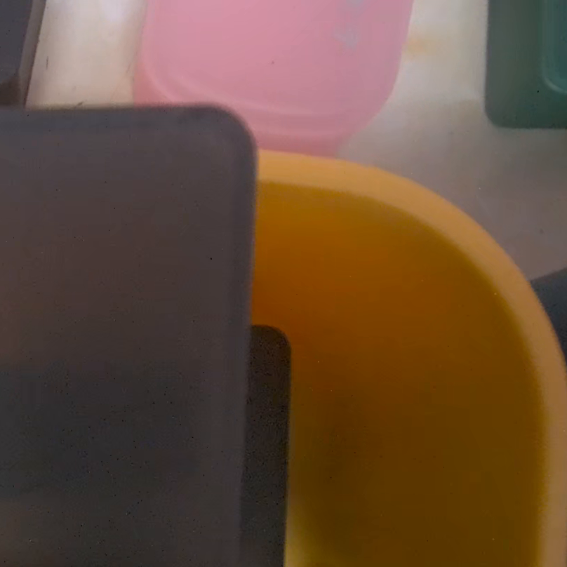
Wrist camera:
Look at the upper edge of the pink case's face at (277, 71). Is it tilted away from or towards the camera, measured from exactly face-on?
away
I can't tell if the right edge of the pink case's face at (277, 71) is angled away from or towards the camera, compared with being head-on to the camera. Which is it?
away
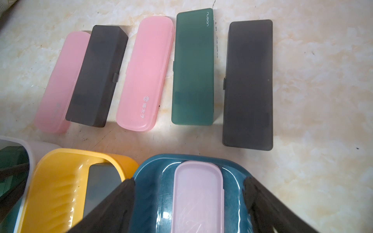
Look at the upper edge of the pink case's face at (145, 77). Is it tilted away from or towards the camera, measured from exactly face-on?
away
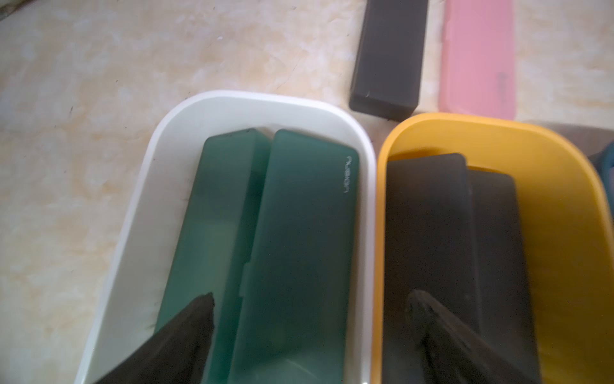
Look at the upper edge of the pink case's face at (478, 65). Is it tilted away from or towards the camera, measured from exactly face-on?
away
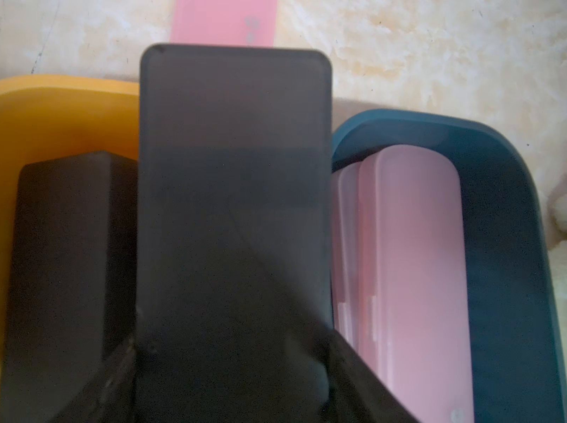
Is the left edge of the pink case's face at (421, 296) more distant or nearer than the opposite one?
nearer
